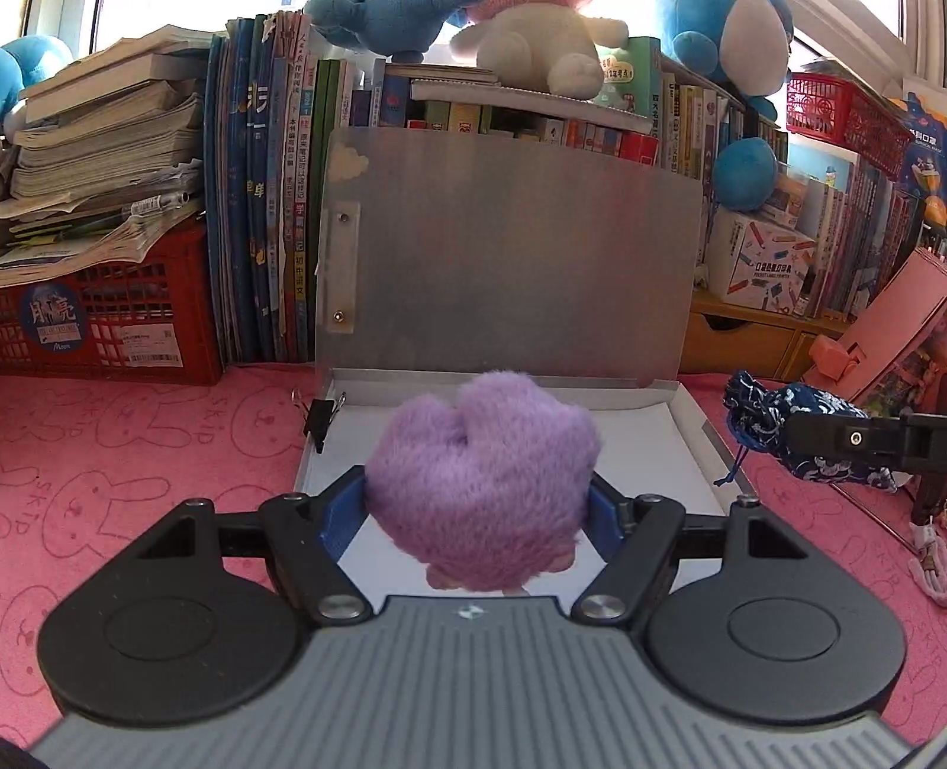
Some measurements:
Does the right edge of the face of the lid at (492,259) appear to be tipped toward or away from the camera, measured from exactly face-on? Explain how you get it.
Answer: Normal (right, down, forward): (0.14, 0.32, -0.94)
Result: away from the camera
